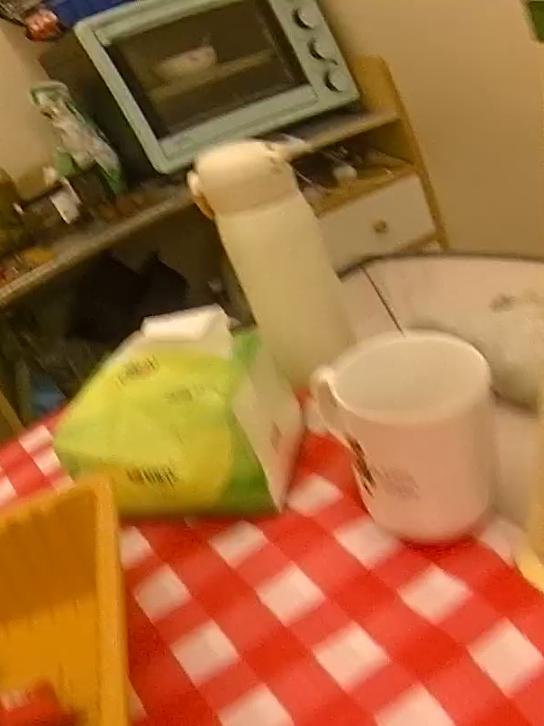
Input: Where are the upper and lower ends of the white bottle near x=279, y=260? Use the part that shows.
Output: x=229, y=142 and x=321, y=382
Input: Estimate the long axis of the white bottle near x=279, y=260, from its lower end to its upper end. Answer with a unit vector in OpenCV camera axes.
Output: (-0.29, -0.88, -0.37)
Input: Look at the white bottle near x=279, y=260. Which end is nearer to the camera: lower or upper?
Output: The upper end
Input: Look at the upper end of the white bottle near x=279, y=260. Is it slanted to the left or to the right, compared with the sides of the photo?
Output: To the left
